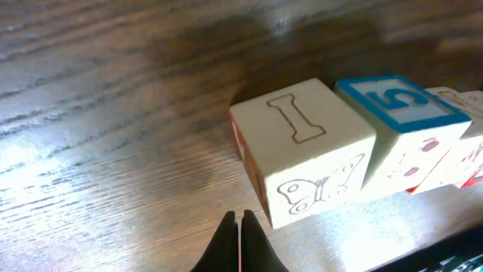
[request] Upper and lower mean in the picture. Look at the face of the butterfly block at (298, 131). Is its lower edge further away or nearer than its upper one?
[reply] nearer
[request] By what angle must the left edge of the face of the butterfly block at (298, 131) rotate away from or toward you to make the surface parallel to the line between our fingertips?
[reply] turn it toward me by 9 degrees
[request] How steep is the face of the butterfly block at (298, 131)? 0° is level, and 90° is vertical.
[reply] 87 degrees
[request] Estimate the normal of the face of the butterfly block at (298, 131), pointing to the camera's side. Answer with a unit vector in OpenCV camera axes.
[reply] [-0.14, -0.67, -0.73]
